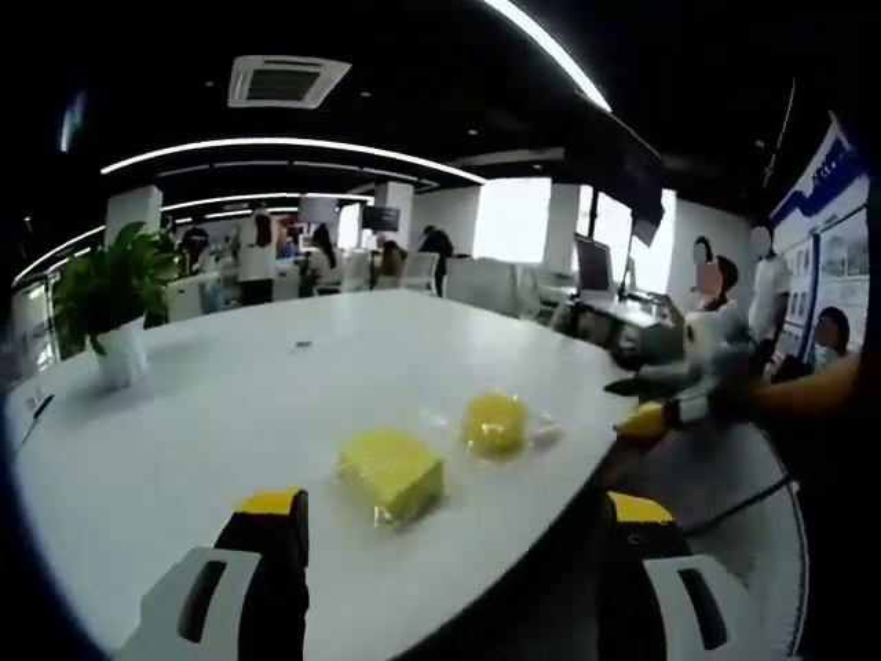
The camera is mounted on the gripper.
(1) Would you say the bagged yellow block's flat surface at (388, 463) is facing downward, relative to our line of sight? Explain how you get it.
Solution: Normal (right, down, forward): (0.07, -0.94, -0.32)
Result: no
